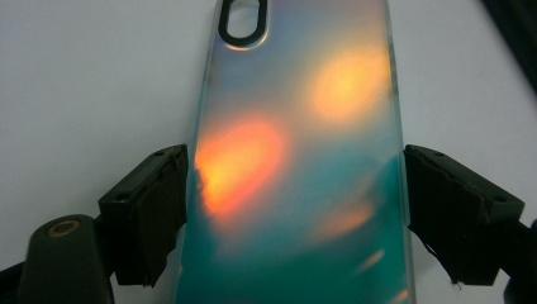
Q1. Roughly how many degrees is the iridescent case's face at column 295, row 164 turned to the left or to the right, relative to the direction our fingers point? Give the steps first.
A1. Normal (right, down, forward): x=0.06, y=-0.25, z=-0.97
Fingers: x=0.00, y=-0.32, z=0.95
Result: 4 deg right.

